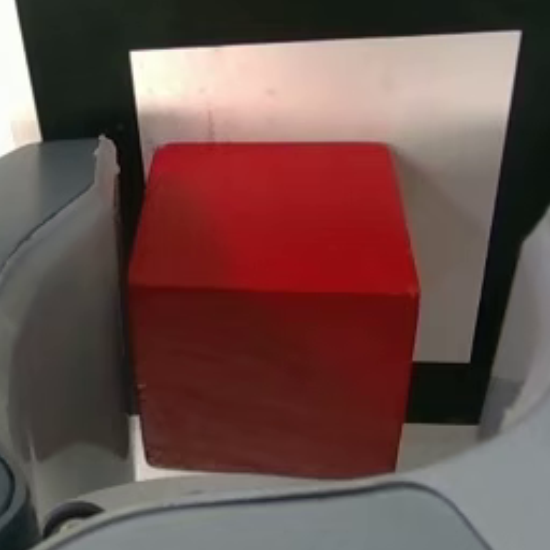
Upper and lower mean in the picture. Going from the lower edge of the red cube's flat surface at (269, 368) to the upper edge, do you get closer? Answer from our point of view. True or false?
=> True
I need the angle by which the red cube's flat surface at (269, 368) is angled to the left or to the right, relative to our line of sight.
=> Left by 3 degrees
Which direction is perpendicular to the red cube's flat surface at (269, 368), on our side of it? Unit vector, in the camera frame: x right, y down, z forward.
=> x=-0.03, y=0.53, z=-0.85
